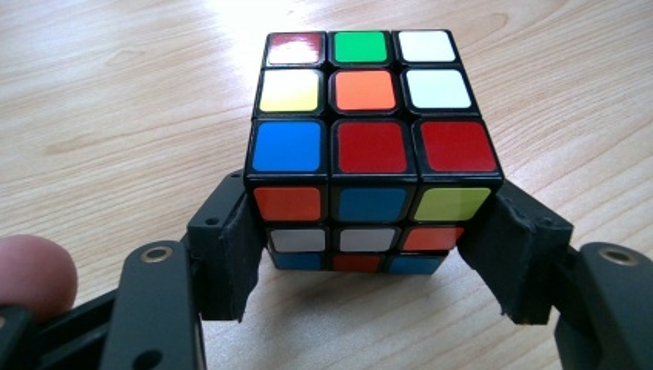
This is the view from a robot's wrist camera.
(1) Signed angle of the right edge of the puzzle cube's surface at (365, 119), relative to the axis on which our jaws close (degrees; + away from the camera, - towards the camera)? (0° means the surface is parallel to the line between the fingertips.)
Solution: -1
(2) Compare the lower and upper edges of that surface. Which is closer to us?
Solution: the lower edge
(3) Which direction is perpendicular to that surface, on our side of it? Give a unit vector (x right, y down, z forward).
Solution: [-0.02, -0.52, -0.85]
